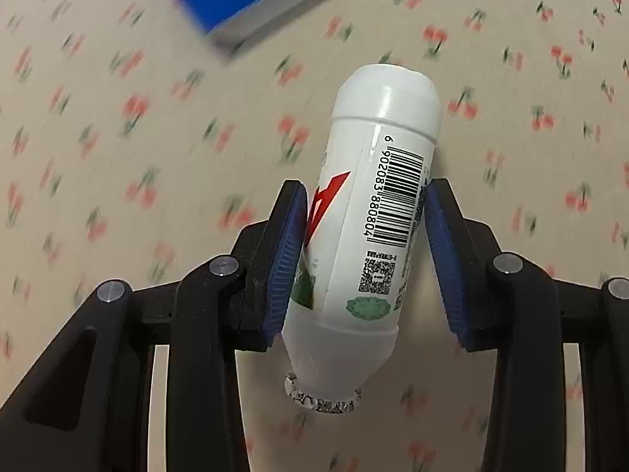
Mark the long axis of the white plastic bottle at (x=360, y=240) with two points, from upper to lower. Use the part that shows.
(x=396, y=66) and (x=321, y=411)
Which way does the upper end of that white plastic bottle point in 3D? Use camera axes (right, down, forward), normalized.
[0.22, -0.97, -0.08]
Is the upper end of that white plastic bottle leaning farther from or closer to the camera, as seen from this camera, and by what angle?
4° closer
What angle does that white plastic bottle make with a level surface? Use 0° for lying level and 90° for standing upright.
8°
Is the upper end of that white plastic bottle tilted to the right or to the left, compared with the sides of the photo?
right
